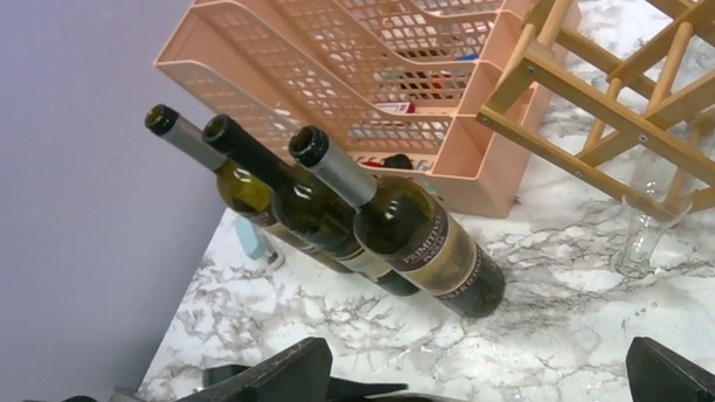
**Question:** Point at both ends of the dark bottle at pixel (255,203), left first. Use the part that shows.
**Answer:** (152,108) and (341,282)

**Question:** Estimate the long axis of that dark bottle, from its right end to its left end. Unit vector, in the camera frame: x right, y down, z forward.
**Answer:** [-0.53, -0.64, -0.57]

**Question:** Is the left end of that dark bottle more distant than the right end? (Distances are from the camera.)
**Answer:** No.

